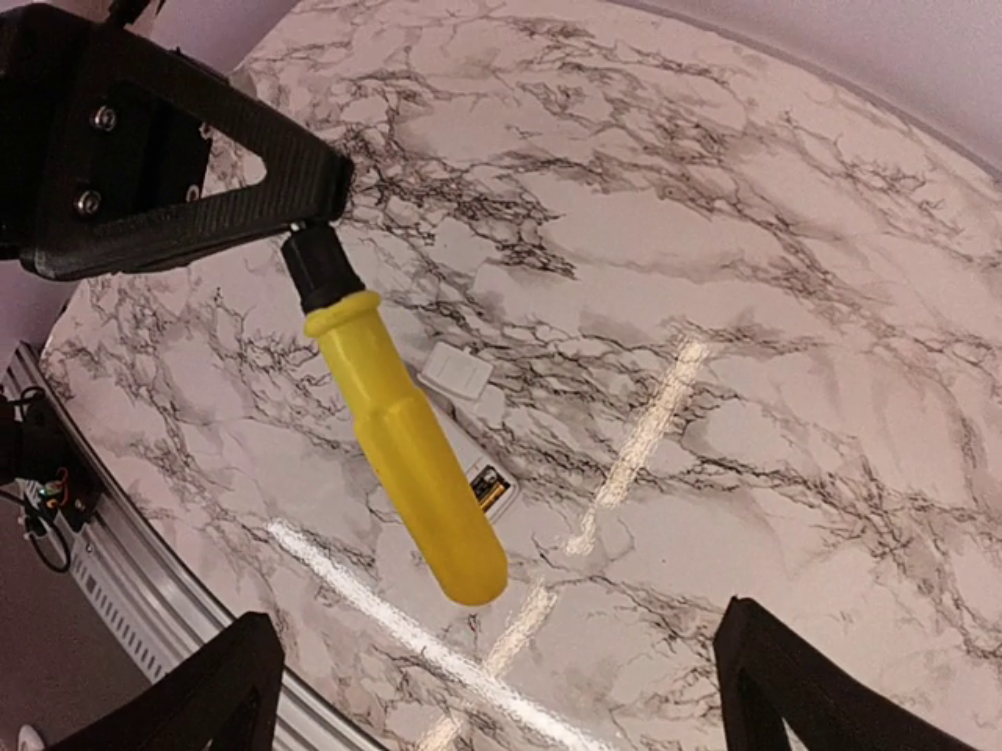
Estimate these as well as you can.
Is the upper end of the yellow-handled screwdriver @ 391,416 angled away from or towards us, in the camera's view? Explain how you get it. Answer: Ends: upper 304,224; lower 487,602
Axis, lower to upper (right, down, forward): [-0.41, -0.90, -0.15]
Result: towards us
